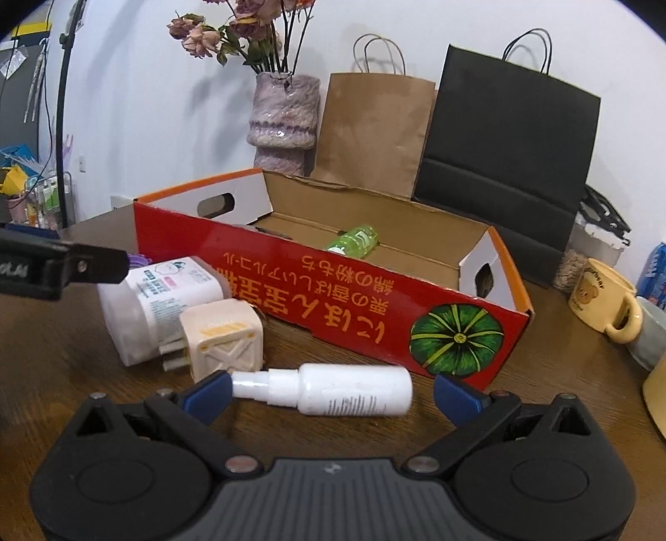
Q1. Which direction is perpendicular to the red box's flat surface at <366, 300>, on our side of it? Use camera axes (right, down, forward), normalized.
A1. (-0.35, 0.41, -0.84)

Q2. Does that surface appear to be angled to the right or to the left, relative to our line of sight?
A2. left

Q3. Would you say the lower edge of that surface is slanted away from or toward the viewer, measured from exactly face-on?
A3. away

